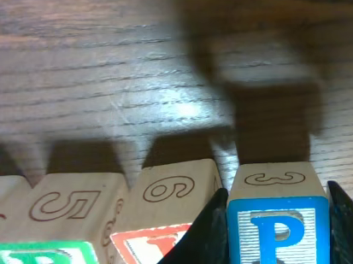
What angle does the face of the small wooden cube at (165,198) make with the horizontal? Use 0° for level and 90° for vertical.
88°.
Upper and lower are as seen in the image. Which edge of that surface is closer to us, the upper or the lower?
The lower edge.
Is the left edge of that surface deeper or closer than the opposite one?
Deeper.
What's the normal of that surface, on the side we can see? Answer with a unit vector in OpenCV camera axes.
x=-0.28, y=-0.81, z=-0.52
